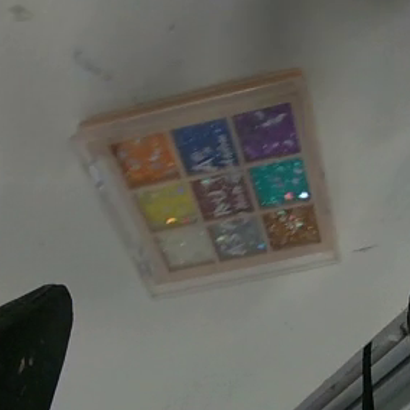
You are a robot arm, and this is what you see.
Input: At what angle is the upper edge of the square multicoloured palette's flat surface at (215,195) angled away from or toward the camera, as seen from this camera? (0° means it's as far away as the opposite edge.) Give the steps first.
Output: Normal (right, down, forward): (-0.04, 0.62, -0.79)
Result: Toward the camera by 37°
